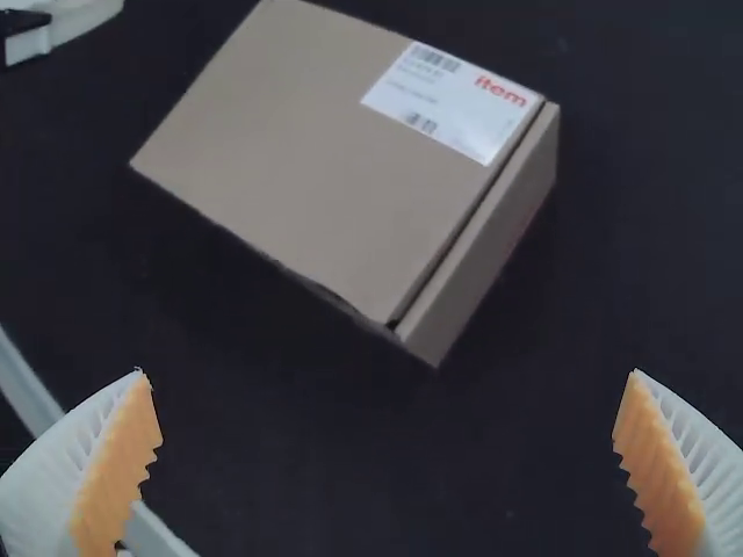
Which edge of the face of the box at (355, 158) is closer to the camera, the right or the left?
right
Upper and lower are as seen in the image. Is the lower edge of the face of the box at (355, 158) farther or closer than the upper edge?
closer
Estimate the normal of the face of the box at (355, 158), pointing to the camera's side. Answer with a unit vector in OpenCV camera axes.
x=-0.25, y=-0.29, z=-0.92
